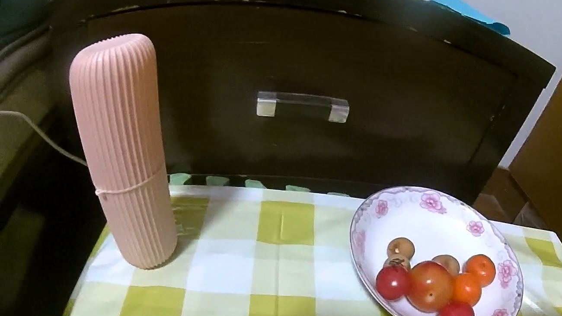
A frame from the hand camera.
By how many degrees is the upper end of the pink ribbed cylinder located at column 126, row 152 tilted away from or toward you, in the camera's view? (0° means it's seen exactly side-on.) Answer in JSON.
{"direction": "toward", "degrees": 33}
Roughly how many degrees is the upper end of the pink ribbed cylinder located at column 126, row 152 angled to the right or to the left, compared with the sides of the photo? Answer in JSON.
{"direction": "left", "degrees": 6}
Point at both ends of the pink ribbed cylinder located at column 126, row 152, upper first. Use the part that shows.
column 122, row 35 and column 149, row 268
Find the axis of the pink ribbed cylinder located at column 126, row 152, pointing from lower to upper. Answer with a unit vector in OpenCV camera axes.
(0.16, -0.85, -0.51)
